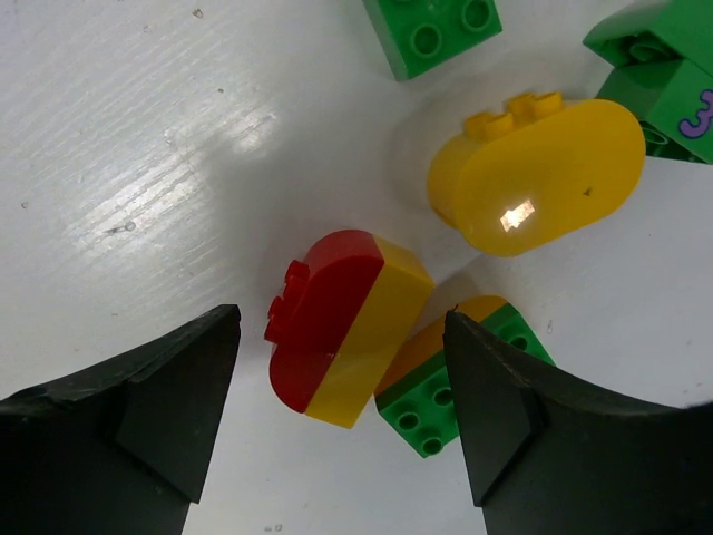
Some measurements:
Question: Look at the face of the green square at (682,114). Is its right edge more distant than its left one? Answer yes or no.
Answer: Yes.

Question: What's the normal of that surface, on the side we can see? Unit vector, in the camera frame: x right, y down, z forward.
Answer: [0.08, 0.35, -0.93]

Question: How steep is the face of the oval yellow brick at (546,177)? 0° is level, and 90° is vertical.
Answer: 1 degree.

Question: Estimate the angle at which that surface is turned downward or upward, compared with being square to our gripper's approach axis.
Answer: 30 degrees upward.

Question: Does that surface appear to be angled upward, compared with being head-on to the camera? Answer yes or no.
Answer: No.

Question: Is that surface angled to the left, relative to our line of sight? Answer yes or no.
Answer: No.

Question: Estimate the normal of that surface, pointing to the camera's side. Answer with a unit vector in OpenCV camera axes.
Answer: [0.10, 0.33, -0.94]

